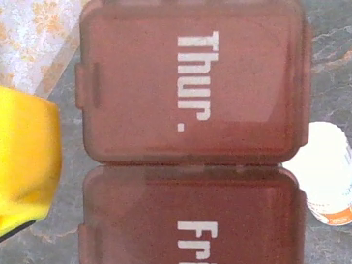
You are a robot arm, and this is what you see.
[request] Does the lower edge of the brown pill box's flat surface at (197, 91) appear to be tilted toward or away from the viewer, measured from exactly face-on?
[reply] Toward.
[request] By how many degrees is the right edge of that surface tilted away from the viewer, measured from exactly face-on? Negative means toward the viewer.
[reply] -5
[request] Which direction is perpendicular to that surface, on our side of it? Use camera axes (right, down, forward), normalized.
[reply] (-0.14, -0.14, -0.98)
